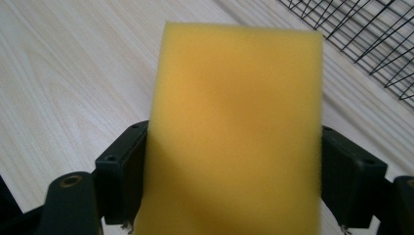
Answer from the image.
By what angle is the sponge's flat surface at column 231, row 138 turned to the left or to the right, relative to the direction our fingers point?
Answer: Left by 4 degrees.
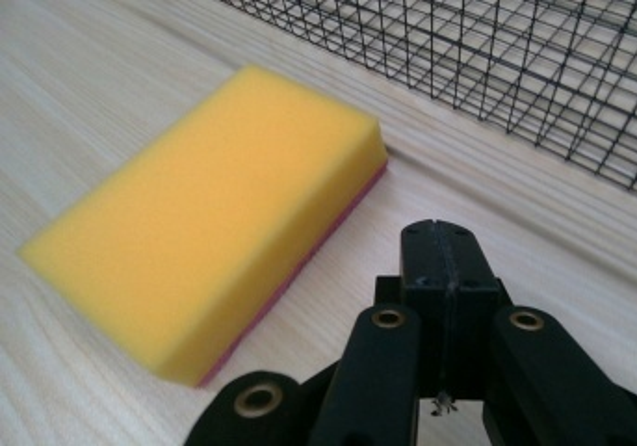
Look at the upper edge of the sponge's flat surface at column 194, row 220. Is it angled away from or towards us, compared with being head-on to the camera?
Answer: Away.
